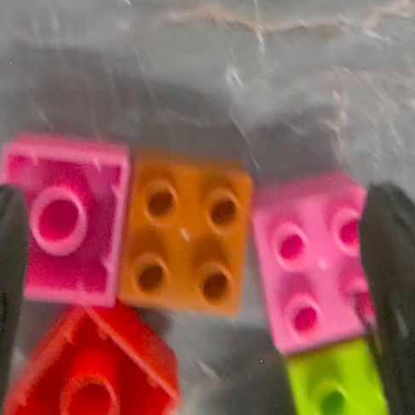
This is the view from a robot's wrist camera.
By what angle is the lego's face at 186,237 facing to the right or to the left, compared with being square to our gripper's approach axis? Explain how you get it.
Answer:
Normal (right, down, forward): x=0.11, y=0.29, z=-0.95
Fingers: x=-0.02, y=-0.80, z=0.60
Result: 6 degrees right
